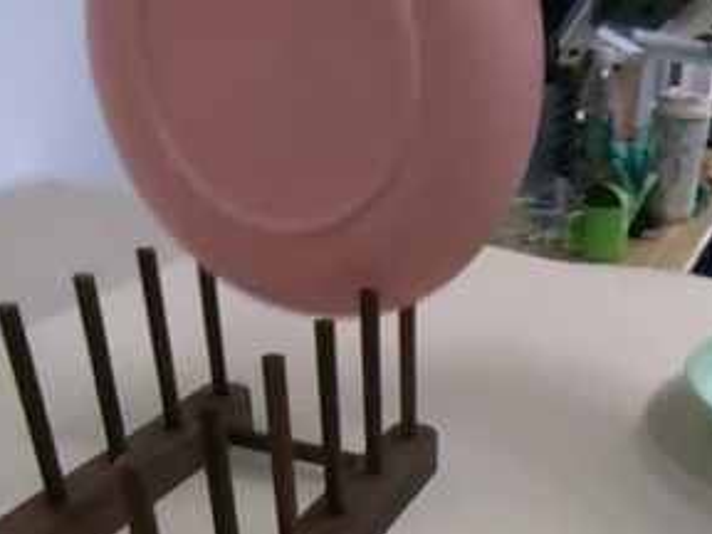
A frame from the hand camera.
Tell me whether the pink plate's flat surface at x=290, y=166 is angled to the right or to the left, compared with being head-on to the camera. Left.
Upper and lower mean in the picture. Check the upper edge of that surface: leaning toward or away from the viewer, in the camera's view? Toward.
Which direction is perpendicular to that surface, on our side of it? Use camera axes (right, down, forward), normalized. [-0.49, 0.25, -0.84]
